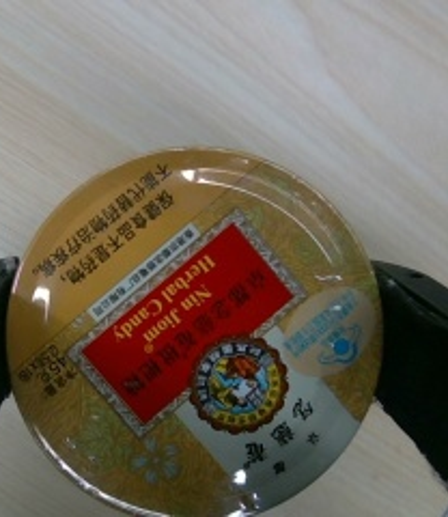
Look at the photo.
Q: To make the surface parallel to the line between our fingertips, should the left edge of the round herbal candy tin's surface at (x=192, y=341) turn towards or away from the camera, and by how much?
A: Turn it 1° away from the camera
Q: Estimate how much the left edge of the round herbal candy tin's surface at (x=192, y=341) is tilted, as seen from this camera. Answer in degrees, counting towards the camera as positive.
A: 6
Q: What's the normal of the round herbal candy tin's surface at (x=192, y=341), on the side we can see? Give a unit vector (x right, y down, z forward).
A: (0.18, -0.01, -0.98)
